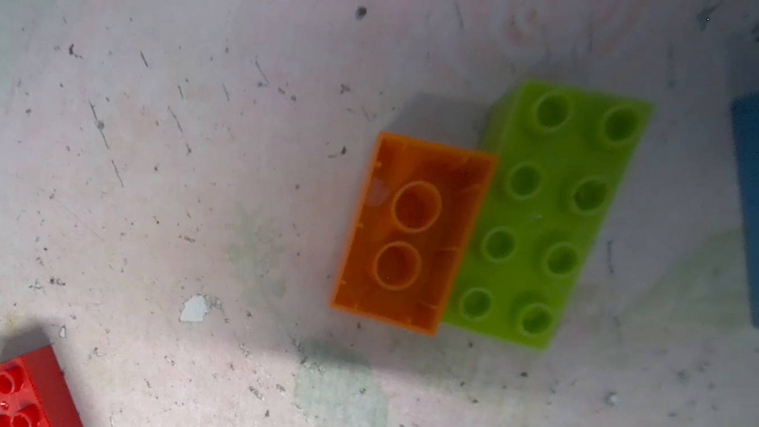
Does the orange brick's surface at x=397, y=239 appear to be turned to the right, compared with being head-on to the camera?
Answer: Yes
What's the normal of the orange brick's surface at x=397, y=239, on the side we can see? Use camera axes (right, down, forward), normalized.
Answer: [0.21, -0.03, -0.98]
